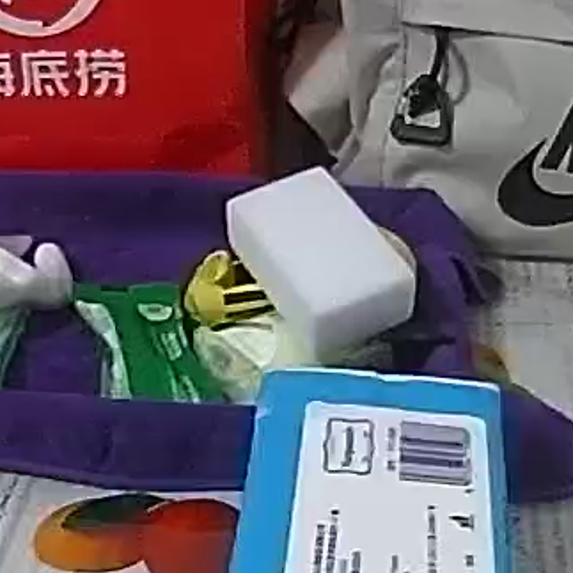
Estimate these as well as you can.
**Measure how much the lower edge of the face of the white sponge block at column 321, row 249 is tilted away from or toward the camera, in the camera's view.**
42° toward the camera.

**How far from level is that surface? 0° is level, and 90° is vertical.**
20°.

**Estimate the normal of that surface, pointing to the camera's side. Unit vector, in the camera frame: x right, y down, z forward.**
x=-0.01, y=-0.64, z=-0.77

